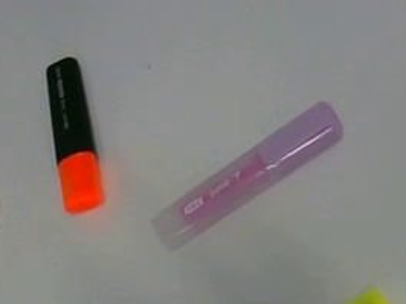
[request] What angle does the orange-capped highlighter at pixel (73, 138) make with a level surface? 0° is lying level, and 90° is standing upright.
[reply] 1 degree
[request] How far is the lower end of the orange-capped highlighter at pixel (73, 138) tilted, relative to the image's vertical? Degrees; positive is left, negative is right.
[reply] -9
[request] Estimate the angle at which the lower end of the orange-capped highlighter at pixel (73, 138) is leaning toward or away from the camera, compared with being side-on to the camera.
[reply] 33 degrees toward
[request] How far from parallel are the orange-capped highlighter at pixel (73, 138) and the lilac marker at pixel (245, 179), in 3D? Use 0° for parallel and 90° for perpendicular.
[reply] 75 degrees
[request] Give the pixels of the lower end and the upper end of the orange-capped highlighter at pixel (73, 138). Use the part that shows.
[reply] (86, 212) and (60, 58)
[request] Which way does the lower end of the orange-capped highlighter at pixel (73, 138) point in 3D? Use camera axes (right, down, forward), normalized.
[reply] x=0.20, y=0.85, z=-0.49
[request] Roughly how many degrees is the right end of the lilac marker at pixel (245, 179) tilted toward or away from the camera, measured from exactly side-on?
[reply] 2 degrees toward
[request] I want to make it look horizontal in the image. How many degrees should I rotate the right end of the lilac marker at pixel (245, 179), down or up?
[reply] turn it 33 degrees down
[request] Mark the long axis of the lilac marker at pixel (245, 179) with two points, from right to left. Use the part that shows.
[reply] (338, 117) and (159, 235)
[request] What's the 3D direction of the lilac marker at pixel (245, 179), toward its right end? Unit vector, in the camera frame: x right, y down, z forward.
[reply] x=0.84, y=-0.54, z=-0.06
